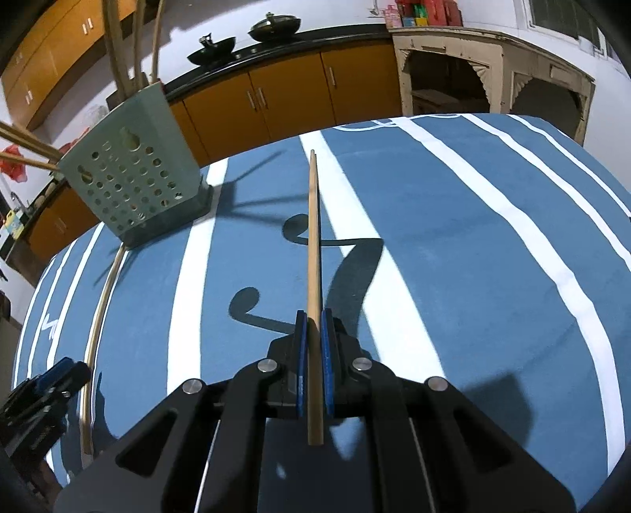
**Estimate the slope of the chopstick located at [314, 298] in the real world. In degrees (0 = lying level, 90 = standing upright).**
5°

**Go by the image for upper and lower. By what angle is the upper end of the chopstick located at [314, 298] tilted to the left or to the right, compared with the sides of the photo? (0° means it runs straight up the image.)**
1° left

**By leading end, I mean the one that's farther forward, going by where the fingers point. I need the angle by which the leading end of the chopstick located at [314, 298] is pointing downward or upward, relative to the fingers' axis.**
30° up

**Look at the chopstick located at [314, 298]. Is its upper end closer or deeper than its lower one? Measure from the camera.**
deeper

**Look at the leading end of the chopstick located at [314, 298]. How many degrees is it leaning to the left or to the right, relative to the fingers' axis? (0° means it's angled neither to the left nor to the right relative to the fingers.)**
1° left

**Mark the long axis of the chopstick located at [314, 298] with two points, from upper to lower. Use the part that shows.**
[312, 150] and [316, 445]

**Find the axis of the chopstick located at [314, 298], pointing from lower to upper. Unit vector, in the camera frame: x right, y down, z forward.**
x=-0.01, y=-0.71, z=0.71

